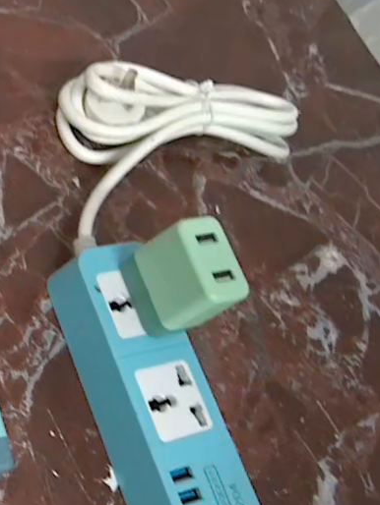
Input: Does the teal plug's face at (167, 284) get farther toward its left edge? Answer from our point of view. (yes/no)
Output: yes
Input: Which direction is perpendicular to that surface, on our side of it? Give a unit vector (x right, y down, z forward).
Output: [-0.66, 0.13, -0.74]
